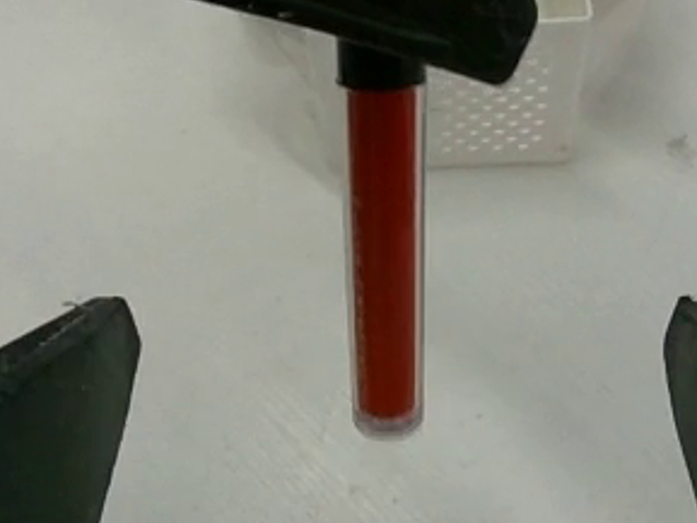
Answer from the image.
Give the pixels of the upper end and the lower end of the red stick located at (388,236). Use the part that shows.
(389,44) and (387,432)
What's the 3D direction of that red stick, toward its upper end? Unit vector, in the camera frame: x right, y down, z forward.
x=-0.01, y=-0.87, z=-0.50
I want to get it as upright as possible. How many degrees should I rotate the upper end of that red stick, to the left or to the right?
turn it 7 degrees left
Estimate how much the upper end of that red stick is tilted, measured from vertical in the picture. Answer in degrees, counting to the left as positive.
0
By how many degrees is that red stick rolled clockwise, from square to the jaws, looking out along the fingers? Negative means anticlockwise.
1
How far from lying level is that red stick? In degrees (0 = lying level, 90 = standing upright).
60 degrees
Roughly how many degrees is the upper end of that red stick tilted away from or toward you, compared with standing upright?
30 degrees away
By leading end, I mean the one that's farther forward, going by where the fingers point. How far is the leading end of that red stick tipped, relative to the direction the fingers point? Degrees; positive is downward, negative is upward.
-66
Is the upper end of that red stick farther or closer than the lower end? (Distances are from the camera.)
closer
